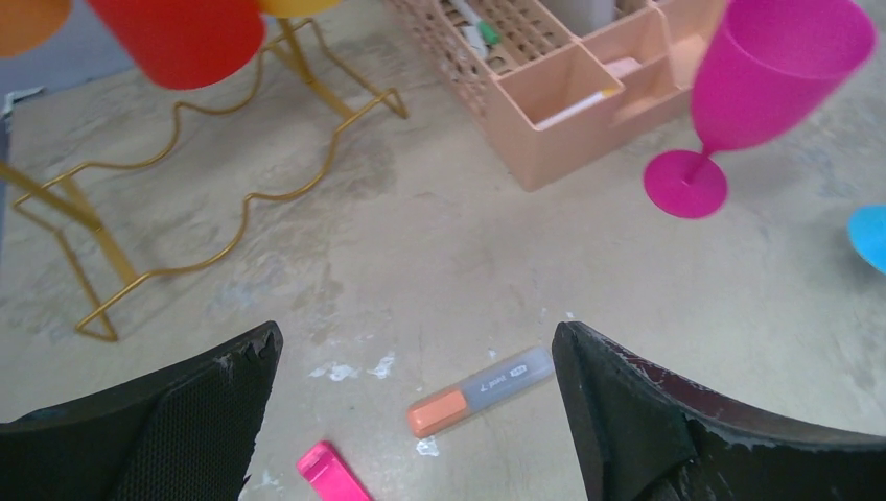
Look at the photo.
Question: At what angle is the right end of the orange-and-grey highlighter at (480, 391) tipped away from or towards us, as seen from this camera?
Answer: away by 6°

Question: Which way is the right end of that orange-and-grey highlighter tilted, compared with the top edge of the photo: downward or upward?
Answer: up

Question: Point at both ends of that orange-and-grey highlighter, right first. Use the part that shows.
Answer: (549, 357) and (410, 426)

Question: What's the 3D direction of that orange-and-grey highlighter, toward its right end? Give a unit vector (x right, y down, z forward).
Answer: [0.91, -0.39, 0.15]

